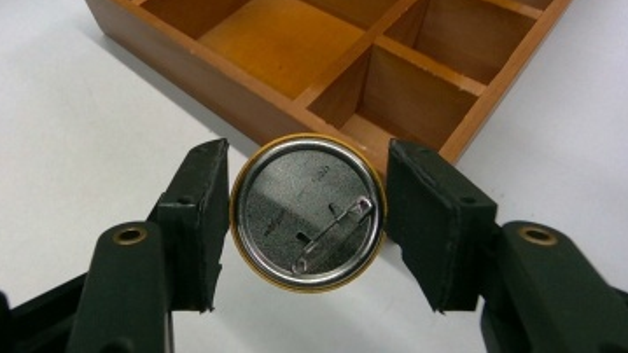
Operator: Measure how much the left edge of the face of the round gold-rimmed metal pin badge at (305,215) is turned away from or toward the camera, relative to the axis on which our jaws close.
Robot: 7 deg away from the camera.
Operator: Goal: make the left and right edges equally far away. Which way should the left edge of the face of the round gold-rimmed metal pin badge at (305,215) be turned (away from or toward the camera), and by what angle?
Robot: Turn it 2 deg toward the camera.
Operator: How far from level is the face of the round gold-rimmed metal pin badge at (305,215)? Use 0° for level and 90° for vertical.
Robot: 20 deg.
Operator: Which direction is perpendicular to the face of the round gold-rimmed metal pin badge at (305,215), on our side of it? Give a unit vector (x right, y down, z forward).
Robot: x=-0.01, y=-0.17, z=-0.99
